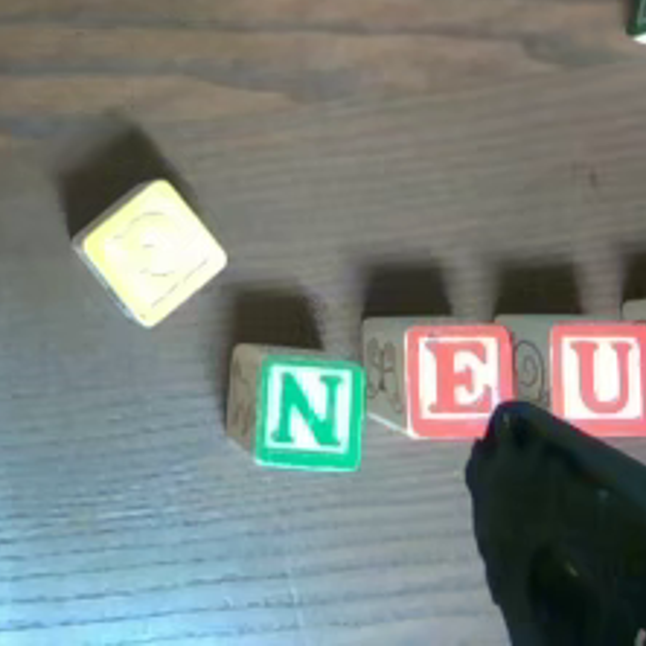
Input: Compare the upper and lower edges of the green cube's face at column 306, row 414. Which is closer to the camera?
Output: The upper edge.
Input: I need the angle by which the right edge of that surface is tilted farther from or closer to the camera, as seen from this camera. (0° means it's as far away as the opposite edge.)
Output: Farther from the camera by 19 deg.
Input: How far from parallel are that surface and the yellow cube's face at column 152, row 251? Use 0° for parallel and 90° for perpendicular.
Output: 3 deg.
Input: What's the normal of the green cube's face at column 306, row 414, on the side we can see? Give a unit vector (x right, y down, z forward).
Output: (0.34, 0.13, -0.93)
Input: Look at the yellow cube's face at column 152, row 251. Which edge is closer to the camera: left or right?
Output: The left edge.
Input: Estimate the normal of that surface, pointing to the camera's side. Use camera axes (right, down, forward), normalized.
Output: (0.34, 0.07, -0.94)
